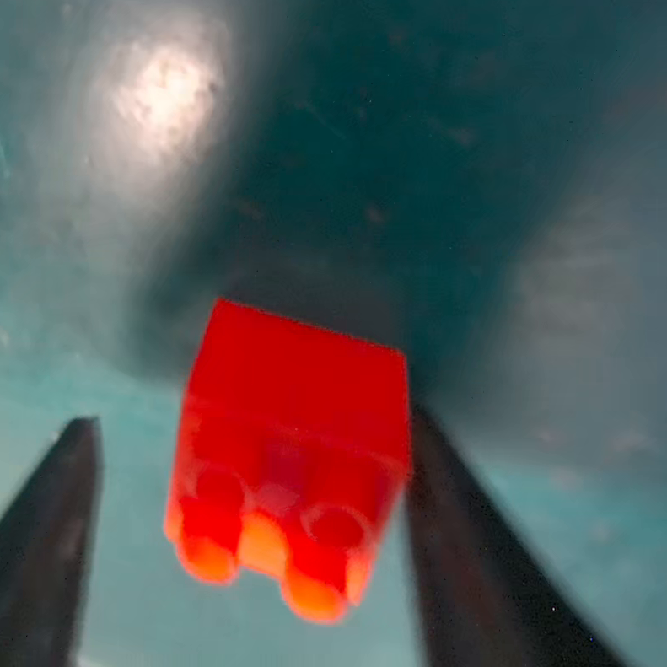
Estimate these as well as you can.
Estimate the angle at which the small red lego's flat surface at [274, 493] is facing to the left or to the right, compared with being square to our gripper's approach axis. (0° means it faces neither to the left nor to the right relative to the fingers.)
Left by 16°.
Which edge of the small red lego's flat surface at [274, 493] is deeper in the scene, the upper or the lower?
Lower.
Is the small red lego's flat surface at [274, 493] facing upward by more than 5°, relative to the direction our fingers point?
Yes.
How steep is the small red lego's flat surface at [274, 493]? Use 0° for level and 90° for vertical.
12°.
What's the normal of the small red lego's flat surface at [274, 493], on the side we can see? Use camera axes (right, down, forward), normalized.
x=-0.10, y=0.51, z=-0.85
